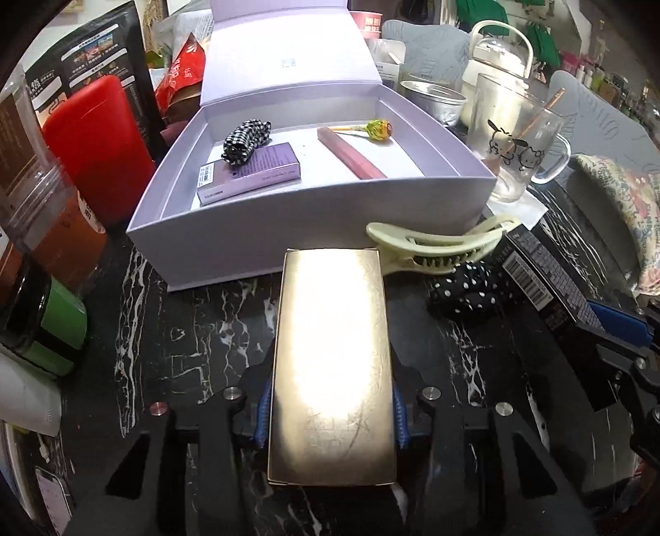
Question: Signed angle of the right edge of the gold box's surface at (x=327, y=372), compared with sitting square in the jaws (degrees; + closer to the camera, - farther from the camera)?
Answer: 2

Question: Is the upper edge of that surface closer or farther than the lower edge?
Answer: farther

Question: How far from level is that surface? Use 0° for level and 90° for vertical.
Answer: 2 deg

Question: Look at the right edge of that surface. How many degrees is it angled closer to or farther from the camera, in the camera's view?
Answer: closer to the camera by 1 deg

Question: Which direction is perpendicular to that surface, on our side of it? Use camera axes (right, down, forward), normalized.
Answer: (-0.02, -0.54, -0.84)

